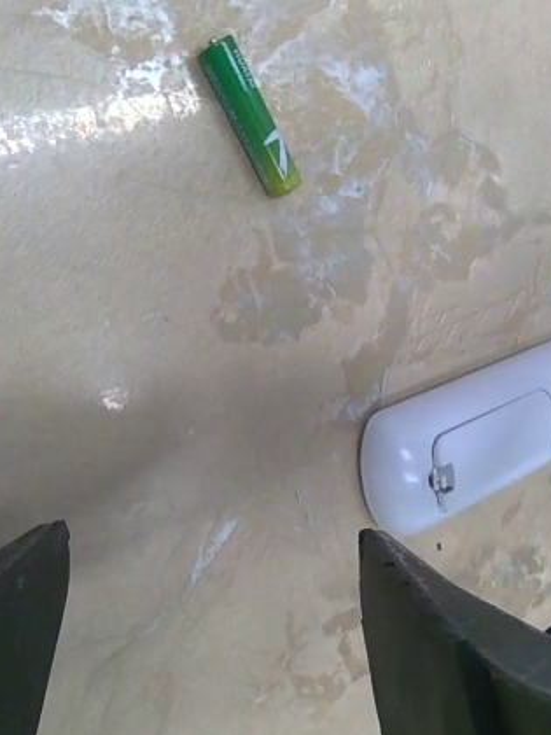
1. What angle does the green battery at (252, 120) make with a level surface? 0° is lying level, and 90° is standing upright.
0 degrees
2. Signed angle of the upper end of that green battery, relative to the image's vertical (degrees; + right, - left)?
-25
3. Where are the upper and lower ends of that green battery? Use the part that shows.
(214, 40) and (286, 194)
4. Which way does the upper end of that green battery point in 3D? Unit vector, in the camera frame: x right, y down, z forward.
[-0.44, -0.82, -0.37]
